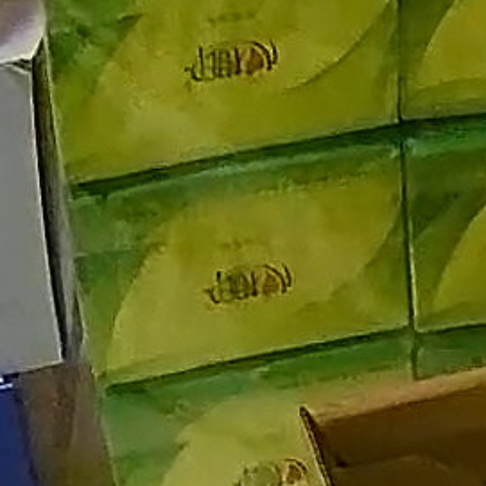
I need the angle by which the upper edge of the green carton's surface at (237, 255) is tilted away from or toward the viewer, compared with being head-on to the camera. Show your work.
Normal (right, down, forward): (0.02, 0.31, -0.95)
Result: toward the viewer by 18 degrees
